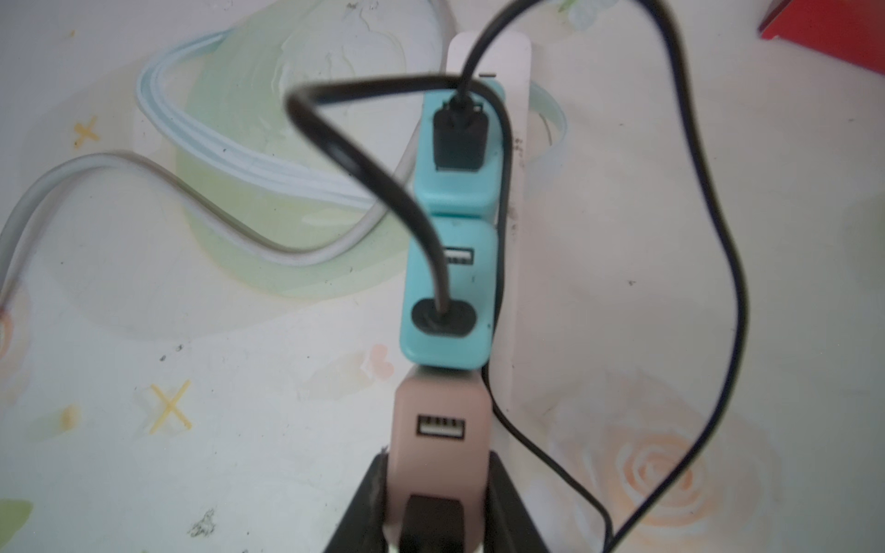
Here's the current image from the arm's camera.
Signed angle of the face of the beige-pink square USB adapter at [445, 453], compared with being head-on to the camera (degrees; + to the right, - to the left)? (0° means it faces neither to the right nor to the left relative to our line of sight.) 0
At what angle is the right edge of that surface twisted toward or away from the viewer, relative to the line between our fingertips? toward the viewer by 1°
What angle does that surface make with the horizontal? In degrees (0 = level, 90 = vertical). 9°
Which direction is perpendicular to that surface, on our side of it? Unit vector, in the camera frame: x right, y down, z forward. (0.00, -0.32, -0.95)
